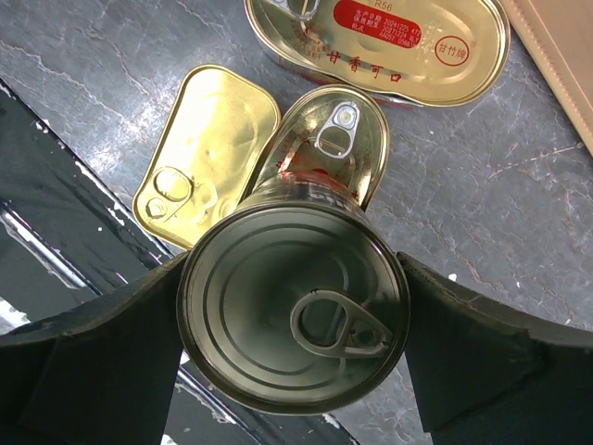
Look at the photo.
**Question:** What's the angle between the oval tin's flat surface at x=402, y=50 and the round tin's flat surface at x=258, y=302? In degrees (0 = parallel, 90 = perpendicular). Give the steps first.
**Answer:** Normal (right, down, forward): [0.03, 0.23, -0.97]
Other normal: [-0.02, 0.12, -0.99]
Result: 7 degrees.

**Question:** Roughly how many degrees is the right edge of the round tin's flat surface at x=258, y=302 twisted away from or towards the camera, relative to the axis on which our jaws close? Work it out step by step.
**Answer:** Normal (right, down, forward): [-0.02, 0.12, -0.99]
Line between the fingertips: [1.00, 0.00, 0.01]
Result: 1 degree towards.

